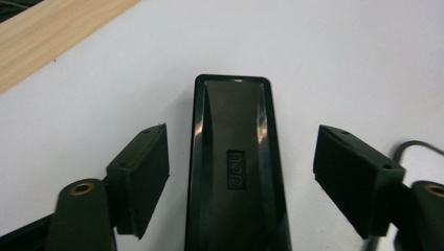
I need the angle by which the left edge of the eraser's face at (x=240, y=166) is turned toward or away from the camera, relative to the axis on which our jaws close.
toward by 3°

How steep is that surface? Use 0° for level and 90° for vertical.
1°

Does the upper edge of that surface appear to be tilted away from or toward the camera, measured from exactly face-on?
away

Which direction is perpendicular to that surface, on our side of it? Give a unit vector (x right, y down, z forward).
[0.06, -0.46, -0.89]

